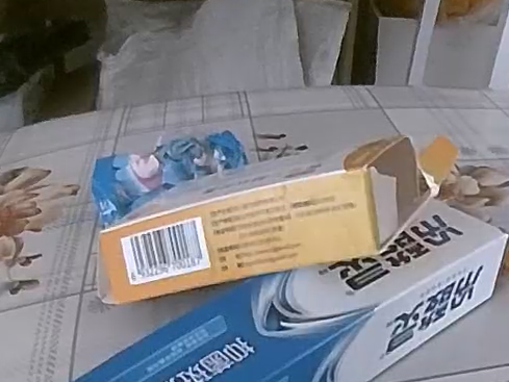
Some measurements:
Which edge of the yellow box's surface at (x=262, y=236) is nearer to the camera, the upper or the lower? Upper
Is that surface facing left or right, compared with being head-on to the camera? Left
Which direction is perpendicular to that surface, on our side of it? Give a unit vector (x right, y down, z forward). [-0.41, 0.19, -0.89]
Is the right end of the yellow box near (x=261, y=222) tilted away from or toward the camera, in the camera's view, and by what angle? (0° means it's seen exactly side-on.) Toward by 27 deg
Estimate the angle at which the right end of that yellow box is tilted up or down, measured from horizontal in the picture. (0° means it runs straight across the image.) Up by 12 deg
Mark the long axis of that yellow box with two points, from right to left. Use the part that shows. (x=433, y=193) and (x=95, y=265)
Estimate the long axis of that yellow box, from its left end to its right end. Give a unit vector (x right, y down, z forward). [0.89, -0.17, -0.43]
